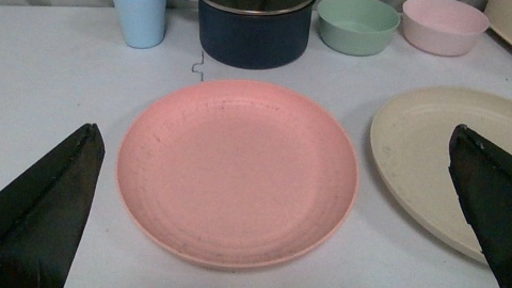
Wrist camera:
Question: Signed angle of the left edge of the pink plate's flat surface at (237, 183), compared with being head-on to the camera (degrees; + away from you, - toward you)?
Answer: -2

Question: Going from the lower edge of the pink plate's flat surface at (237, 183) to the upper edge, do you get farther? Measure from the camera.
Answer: yes

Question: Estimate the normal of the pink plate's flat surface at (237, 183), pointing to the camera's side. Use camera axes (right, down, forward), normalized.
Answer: x=0.06, y=-0.70, z=-0.71

